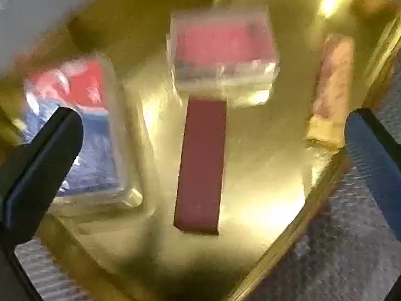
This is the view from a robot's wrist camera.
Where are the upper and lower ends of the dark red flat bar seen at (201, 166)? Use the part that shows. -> (205, 98) and (198, 234)
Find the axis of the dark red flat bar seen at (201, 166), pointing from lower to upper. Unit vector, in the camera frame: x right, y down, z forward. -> (0.06, -0.95, 0.31)
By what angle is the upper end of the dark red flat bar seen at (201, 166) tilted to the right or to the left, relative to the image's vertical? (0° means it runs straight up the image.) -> 3 degrees to the right
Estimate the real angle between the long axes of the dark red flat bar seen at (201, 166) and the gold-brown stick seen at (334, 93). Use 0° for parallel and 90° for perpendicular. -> 19 degrees
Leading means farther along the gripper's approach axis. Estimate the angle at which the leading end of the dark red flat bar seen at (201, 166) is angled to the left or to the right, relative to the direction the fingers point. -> 2 degrees to the right
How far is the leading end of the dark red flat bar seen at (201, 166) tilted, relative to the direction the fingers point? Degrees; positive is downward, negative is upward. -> -32
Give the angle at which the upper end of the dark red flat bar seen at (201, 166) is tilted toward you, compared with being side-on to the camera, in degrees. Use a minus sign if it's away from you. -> -16
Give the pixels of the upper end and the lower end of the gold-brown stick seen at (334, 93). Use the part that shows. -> (343, 35) and (322, 151)
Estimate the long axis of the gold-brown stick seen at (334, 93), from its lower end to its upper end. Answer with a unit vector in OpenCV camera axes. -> (0.38, -0.88, 0.28)
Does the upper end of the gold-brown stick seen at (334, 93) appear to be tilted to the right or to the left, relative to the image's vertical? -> To the right
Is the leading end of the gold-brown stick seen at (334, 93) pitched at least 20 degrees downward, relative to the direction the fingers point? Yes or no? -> No
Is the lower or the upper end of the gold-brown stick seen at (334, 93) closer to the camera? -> The lower end
